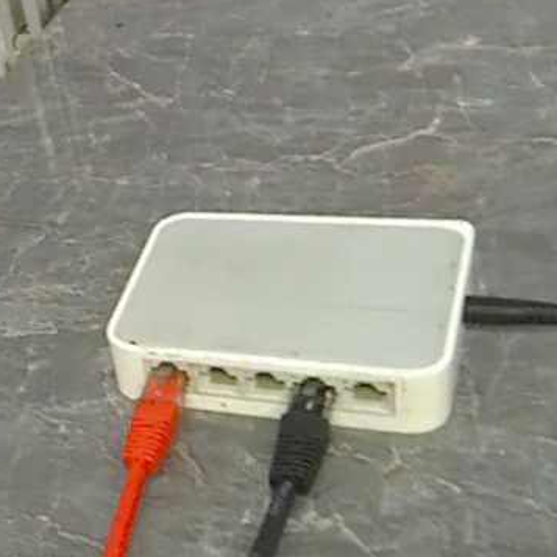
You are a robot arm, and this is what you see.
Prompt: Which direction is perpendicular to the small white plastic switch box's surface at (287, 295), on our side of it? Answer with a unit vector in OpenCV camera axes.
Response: (-0.08, -0.77, -0.63)

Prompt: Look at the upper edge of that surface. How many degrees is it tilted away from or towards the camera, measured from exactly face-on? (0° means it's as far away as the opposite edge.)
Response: away by 50 deg

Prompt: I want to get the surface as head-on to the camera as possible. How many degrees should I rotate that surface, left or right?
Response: turn it right by 7 deg

